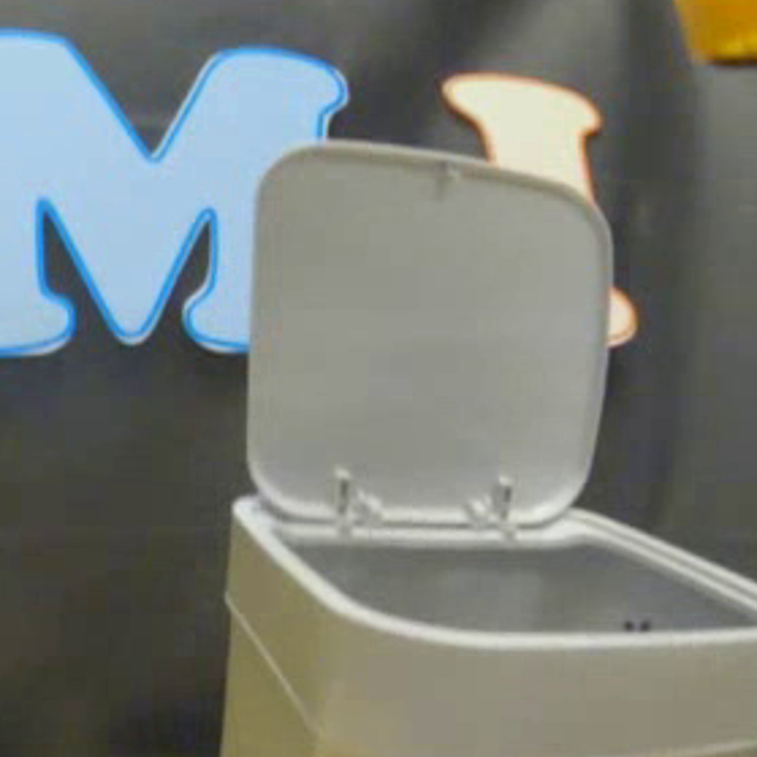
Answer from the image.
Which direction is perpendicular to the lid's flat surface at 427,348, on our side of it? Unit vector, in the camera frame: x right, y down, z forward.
[0.43, 0.10, -0.90]
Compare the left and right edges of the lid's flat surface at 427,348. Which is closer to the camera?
Left
